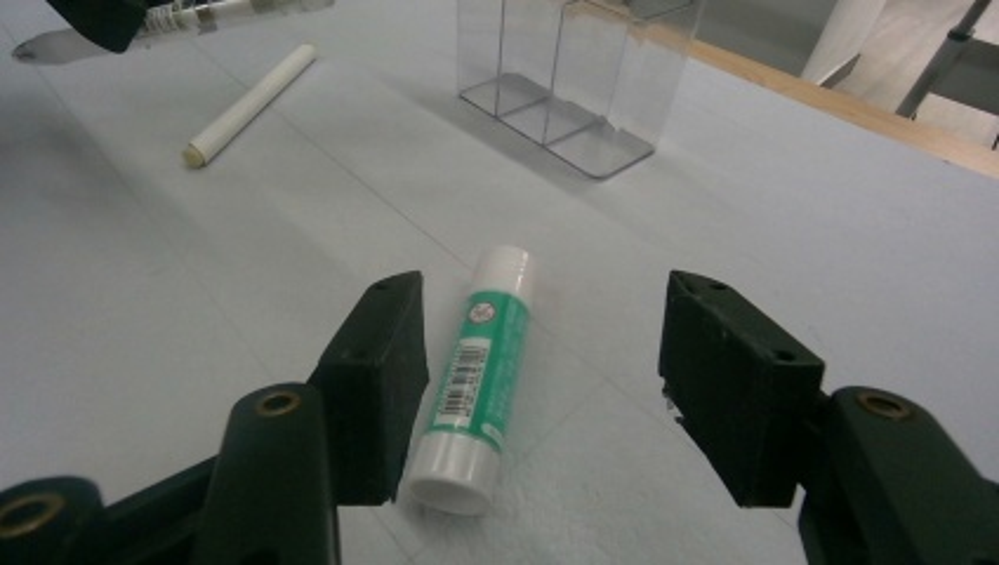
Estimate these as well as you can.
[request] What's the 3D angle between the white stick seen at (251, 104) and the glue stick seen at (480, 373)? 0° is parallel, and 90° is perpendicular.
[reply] 2°
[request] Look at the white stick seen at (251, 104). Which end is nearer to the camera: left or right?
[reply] the left end
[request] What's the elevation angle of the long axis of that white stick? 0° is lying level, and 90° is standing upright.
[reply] 0°
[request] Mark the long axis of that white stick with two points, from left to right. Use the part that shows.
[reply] (187, 163) and (313, 47)
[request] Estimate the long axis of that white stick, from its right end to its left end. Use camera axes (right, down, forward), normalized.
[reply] x=-0.16, y=0.70, z=-0.70
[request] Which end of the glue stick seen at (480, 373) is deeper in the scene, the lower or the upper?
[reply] the upper end
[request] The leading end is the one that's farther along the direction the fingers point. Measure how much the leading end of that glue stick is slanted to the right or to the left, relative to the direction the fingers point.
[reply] 11° to the right
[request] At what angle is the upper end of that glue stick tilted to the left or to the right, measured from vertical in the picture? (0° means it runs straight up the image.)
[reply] 13° to the right
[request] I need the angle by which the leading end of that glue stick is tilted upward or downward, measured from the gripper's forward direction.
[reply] 29° upward
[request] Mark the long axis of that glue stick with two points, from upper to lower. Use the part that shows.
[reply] (510, 246) and (448, 511)
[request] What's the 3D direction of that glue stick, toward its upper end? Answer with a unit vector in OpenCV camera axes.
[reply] x=0.17, y=-0.72, z=0.68
